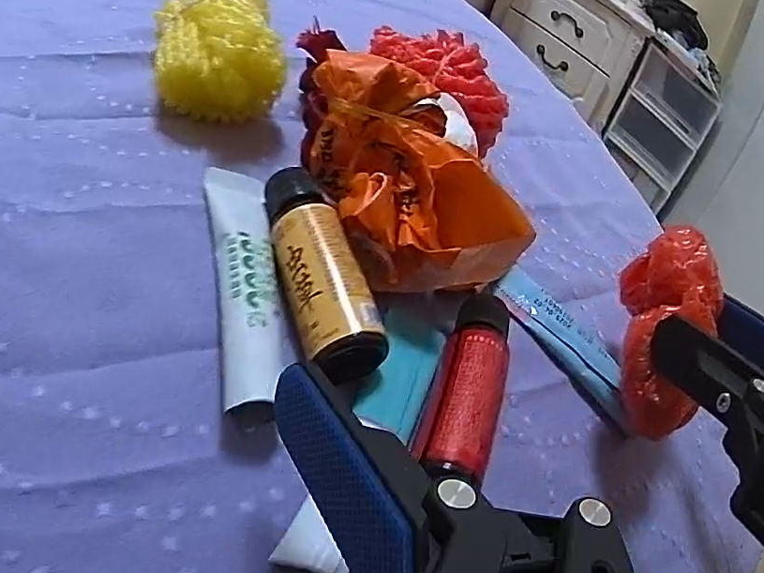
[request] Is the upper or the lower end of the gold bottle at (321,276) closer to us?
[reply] The lower end
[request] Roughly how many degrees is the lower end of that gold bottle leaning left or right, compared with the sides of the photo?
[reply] Right by 19 degrees
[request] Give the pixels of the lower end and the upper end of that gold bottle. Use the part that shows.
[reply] (355,383) and (280,171)
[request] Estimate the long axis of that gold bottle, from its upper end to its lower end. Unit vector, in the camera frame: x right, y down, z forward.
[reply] x=0.35, y=0.80, z=-0.49
